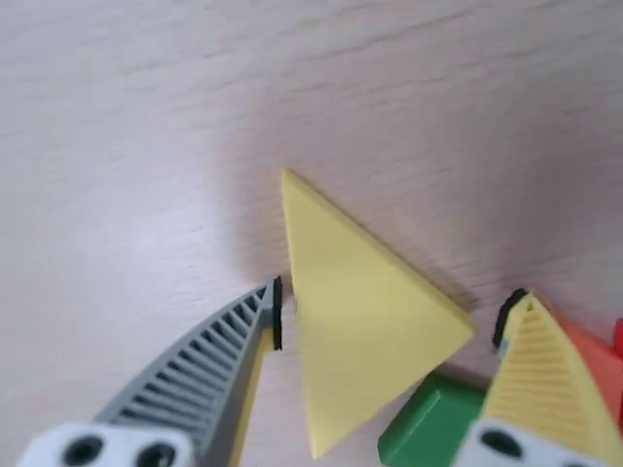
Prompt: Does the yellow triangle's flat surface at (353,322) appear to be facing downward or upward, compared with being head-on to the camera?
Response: down

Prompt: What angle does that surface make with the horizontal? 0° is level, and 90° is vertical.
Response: 9°

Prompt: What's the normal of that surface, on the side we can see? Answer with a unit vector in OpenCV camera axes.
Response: (-0.10, 0.41, -0.90)

